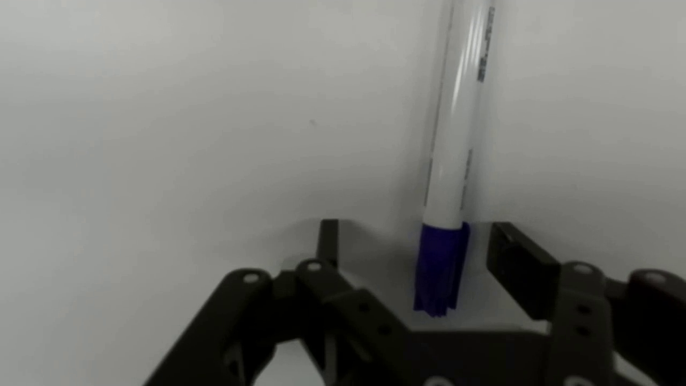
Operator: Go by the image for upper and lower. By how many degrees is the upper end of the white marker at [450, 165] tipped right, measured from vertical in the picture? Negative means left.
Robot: 8
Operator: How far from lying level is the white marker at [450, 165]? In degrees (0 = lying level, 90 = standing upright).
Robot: 3°
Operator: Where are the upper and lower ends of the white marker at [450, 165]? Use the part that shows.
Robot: [473, 0] and [430, 316]
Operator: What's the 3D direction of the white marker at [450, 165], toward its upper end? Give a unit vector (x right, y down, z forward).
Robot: [0.10, -0.99, -0.13]
